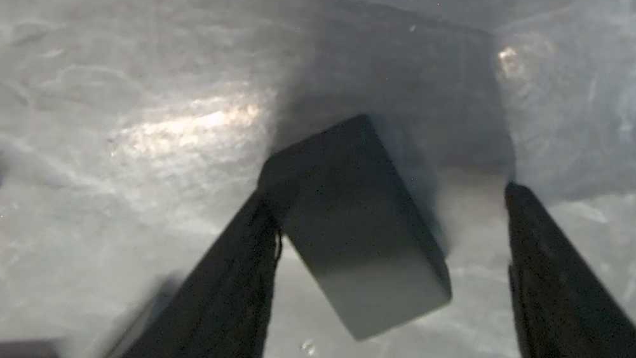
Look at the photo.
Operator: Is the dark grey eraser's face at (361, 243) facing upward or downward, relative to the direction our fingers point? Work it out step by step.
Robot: Normal (right, down, forward): [-0.09, 0.64, -0.76]
Fingers: [0.13, -0.78, 0.62]
Result: Up.
